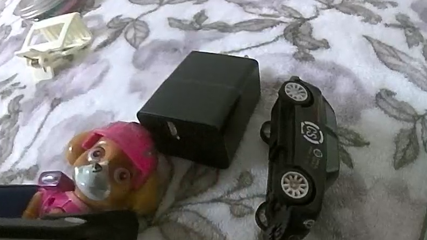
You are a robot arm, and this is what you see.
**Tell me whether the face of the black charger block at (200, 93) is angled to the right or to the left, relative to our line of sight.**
to the left

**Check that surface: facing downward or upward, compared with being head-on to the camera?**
upward

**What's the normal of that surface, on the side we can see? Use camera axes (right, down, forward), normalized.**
x=-0.15, y=-0.71, z=-0.69

